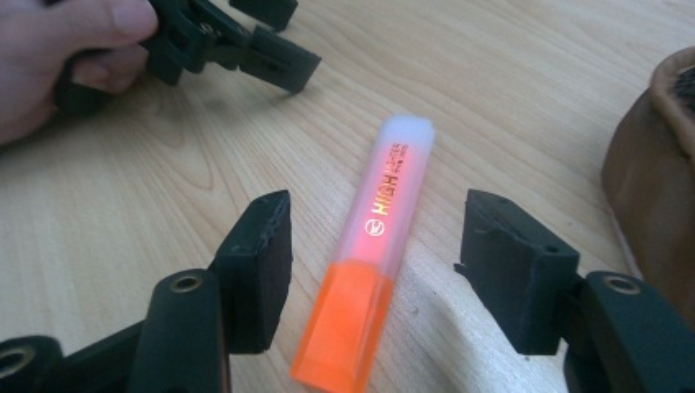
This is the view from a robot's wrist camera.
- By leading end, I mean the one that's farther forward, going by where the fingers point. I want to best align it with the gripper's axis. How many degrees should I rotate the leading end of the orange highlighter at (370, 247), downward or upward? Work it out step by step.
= Ends: upper (412, 115); lower (324, 390)
Axis, lower to upper (right, down, forward): x=0.31, y=-0.80, z=0.52
Fingers: x=-0.01, y=-0.31, z=0.95
Result: Turn it 39° downward
